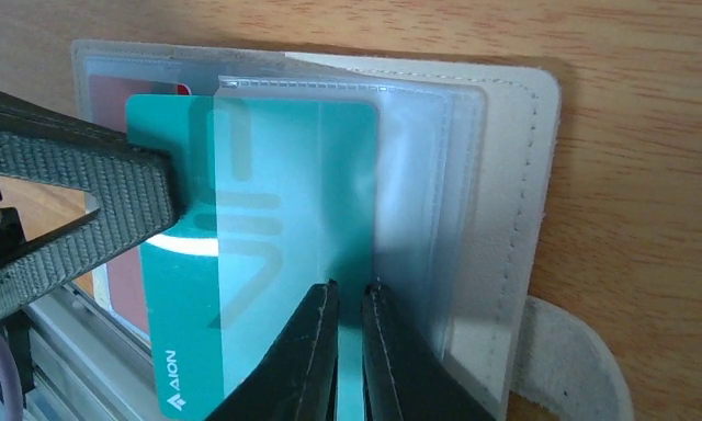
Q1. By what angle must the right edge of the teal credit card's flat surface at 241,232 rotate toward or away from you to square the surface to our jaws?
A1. Turn it away from me by 15 deg.

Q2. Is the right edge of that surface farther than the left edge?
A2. No.

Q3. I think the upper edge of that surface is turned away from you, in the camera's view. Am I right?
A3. No.

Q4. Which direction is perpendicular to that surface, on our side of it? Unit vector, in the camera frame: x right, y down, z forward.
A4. (-0.26, 0.32, -0.91)

